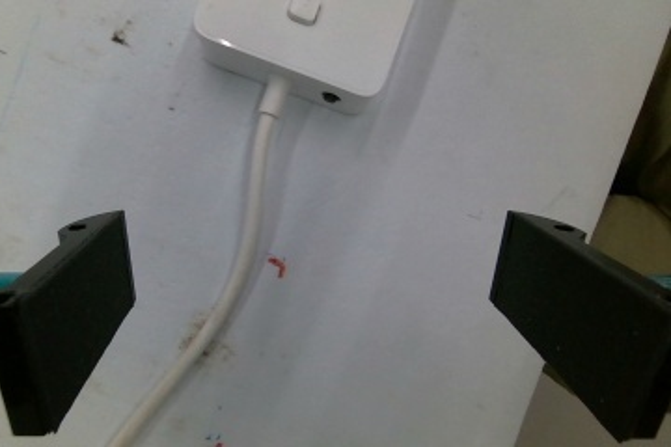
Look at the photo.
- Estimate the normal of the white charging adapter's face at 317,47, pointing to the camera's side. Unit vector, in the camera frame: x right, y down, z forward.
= x=0.18, y=0.00, z=-0.98
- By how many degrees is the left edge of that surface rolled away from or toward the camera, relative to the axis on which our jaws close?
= 2 deg toward
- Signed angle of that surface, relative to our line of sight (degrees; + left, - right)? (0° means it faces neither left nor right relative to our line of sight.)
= -8
